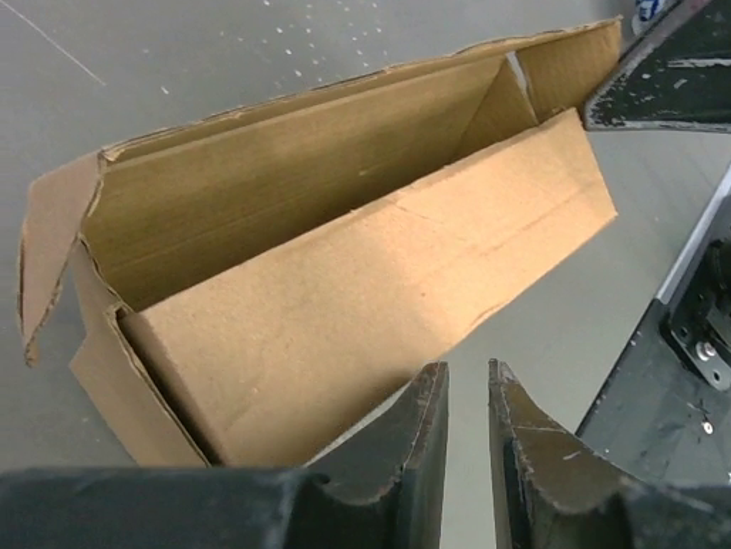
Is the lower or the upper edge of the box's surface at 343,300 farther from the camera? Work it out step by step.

Normal (right, down, forward): (0.48, -0.23, -0.85)
Result: the upper edge

